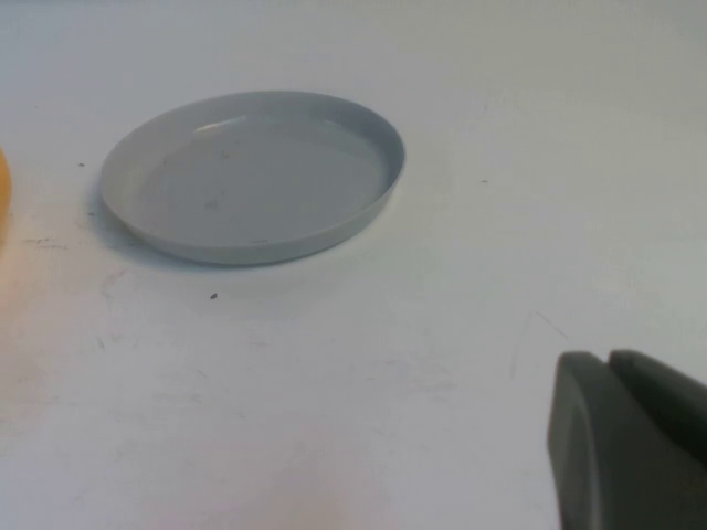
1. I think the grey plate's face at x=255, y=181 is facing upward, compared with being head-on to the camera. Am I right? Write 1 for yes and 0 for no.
1
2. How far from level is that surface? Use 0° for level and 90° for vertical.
1°.
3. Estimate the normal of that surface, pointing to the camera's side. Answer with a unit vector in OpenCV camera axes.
(-0.01, -0.76, -0.65)
